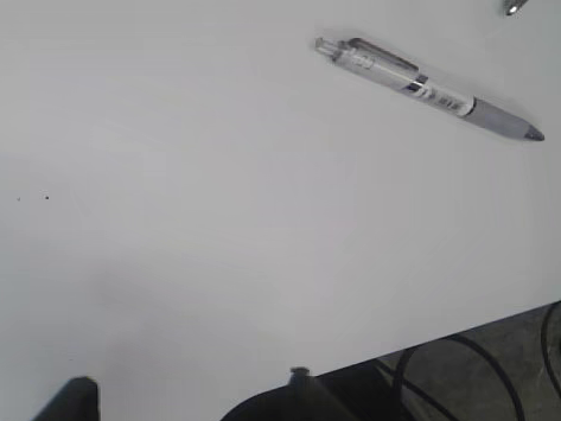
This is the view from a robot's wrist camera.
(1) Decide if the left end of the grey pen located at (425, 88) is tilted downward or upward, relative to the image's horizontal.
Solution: Up.
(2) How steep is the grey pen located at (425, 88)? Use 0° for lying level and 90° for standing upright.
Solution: 1 degree.
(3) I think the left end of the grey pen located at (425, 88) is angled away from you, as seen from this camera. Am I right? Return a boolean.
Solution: False
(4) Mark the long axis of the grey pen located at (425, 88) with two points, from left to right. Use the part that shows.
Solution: (317, 39) and (542, 141)
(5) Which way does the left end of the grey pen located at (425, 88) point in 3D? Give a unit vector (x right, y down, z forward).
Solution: x=-0.85, y=-0.31, z=-0.42
